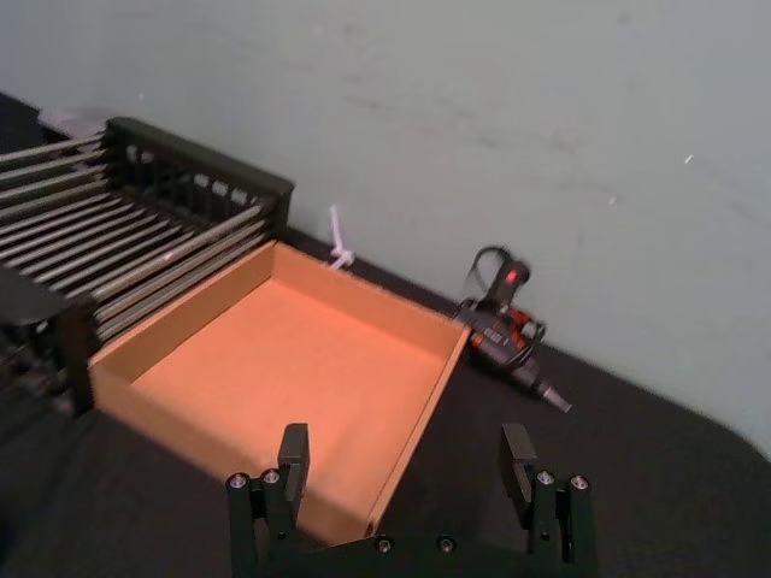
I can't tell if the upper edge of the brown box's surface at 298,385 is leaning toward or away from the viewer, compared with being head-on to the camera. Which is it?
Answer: Away
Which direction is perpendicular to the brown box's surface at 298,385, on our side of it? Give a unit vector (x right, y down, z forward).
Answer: x=0.22, y=-0.81, z=-0.55
